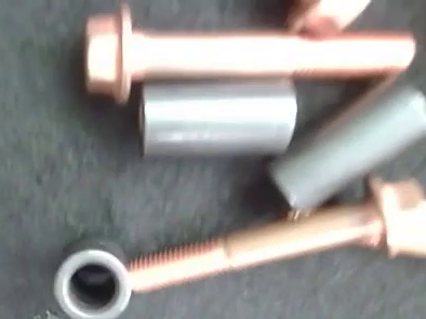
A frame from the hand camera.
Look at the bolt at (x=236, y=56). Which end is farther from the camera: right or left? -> the right end
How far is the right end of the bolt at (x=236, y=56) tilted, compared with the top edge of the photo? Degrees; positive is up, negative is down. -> -1
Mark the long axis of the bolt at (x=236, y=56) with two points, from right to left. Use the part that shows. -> (x=413, y=60) and (x=85, y=55)
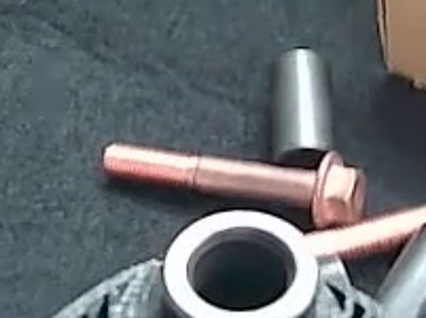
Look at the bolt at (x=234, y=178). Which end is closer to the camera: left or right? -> the right end
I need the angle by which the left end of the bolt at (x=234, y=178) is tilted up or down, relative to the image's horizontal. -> up by 8 deg
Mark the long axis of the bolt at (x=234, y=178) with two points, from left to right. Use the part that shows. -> (x=103, y=160) and (x=364, y=196)
